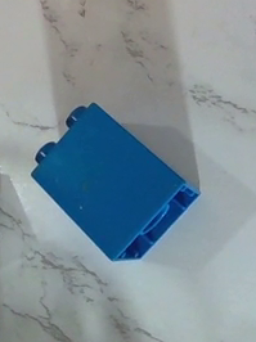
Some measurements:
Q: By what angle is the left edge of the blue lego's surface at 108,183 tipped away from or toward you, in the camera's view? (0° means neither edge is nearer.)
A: away from me by 17 degrees
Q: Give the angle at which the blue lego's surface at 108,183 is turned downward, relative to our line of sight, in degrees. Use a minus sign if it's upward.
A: -7
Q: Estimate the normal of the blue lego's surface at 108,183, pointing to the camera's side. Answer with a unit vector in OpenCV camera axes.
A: (-0.26, -0.14, -0.96)
